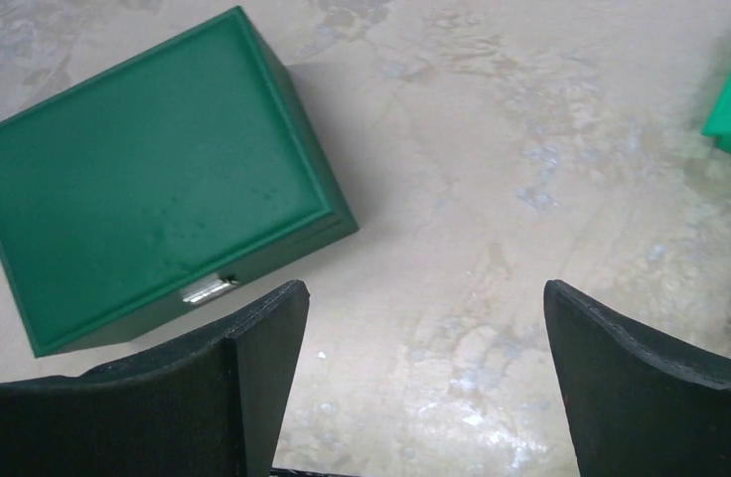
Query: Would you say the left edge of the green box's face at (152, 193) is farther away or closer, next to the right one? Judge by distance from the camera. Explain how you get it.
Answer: Normal (right, down, forward): x=-0.20, y=-0.13, z=-0.97
Result: Farther away
